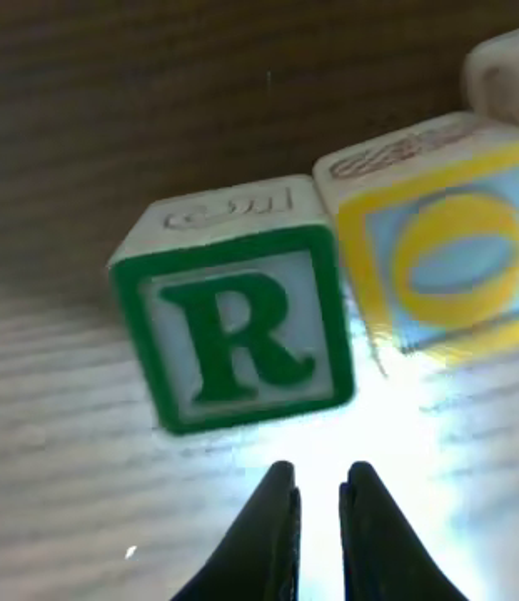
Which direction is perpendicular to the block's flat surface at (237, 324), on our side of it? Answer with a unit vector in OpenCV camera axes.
(-0.04, 0.39, -0.92)
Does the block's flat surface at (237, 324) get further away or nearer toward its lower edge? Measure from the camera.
further away
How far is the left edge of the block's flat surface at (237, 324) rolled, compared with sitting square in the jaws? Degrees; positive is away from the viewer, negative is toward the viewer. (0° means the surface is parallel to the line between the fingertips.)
-4
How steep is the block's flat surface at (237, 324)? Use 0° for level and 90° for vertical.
2°
